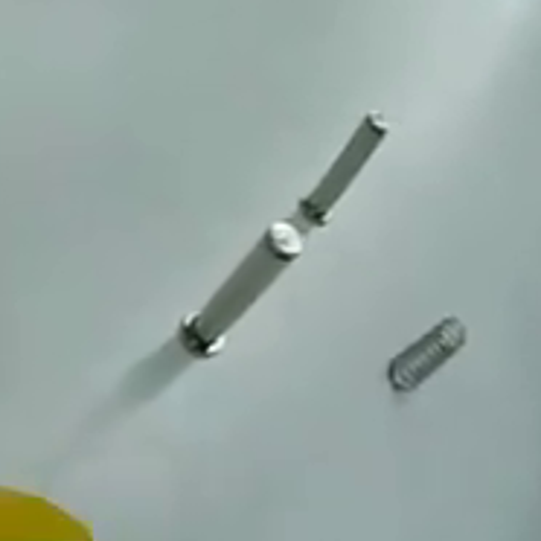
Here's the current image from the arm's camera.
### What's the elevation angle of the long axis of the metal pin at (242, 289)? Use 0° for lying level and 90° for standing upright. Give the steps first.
Ends: lower (188, 348); upper (294, 227)
Axis, upper to lower (right, down, forward): (-0.51, 0.55, 0.67)
Up: (0.50, -0.56, -0.67)
Result: 89 deg

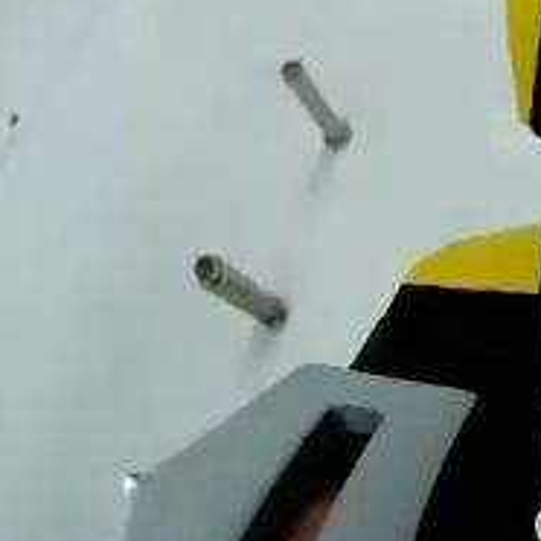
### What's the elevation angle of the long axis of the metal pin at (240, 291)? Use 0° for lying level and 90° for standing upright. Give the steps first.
Ends: right (286, 319); left (195, 261)
Axis, left to right (right, down, forward): (0.51, 0.35, 0.79)
Up: (-0.51, -0.34, -0.79)
Result: 90 deg

